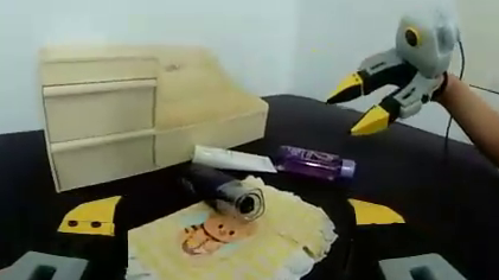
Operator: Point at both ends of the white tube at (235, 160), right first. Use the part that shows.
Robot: (277, 165) and (193, 154)
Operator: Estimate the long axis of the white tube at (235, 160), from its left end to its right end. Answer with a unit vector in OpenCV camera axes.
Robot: x=0.92, y=0.14, z=0.36
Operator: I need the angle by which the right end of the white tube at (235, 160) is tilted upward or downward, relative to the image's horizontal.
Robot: 7° down
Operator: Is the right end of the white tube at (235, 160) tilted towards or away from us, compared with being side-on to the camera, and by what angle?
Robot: 19° away
